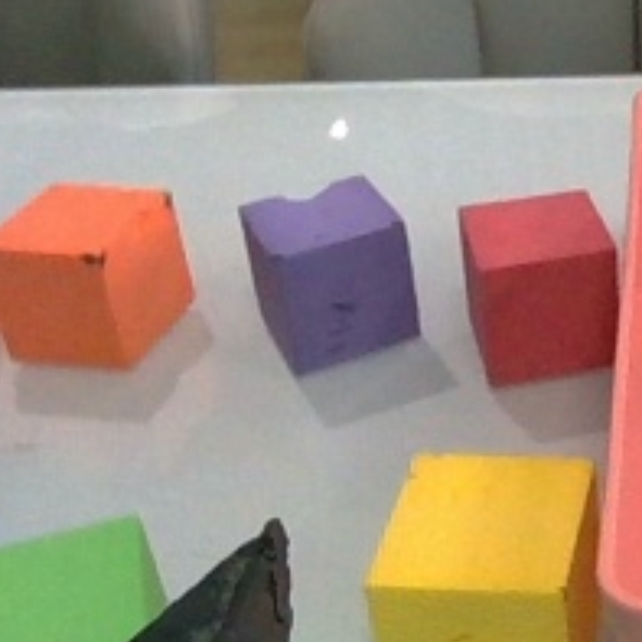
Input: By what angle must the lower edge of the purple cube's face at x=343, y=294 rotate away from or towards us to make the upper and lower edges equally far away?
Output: Turn it towards us by 31 deg
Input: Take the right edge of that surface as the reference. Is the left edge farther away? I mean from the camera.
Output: No
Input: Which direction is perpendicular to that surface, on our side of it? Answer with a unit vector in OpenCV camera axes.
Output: [0.28, 0.50, -0.82]
